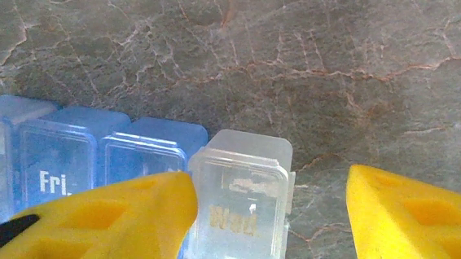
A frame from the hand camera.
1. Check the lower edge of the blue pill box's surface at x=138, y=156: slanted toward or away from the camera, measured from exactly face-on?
away
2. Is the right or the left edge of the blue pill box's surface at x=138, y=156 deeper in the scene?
left
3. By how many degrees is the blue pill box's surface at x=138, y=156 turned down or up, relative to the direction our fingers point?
18° up
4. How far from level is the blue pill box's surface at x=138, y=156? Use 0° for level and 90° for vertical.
2°
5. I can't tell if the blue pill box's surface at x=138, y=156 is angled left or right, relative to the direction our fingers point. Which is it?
left
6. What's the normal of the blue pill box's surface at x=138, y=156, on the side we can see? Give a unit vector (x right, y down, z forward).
[-0.25, 0.33, -0.91]
